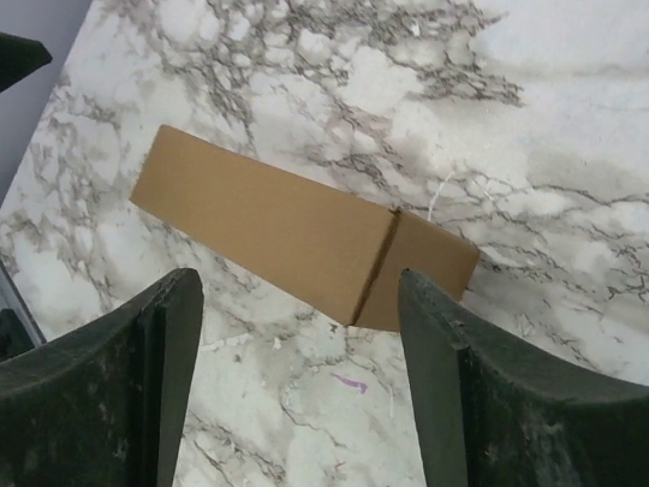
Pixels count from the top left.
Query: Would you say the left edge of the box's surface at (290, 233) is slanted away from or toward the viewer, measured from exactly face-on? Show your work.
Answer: Normal (right, down, forward): (-0.55, -0.21, -0.81)
Result: Away
